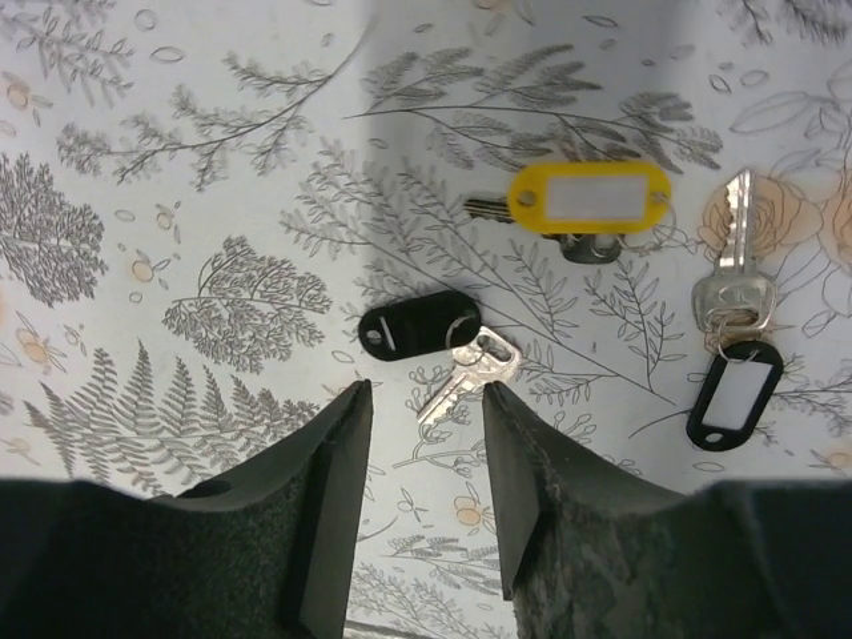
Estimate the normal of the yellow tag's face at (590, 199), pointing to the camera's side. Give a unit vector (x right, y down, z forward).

x=-0.19, y=0.44, z=-0.88

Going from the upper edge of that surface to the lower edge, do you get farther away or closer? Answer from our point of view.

farther away

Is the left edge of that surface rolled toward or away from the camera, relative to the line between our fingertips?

away

